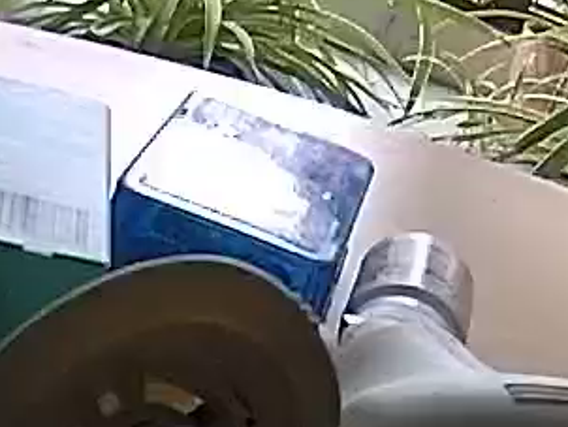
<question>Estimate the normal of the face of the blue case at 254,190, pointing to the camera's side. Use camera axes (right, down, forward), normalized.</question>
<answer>(0.31, -0.86, -0.40)</answer>
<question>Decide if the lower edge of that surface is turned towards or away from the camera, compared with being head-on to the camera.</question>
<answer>Towards</answer>
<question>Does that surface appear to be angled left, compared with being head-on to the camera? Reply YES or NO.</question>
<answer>NO</answer>
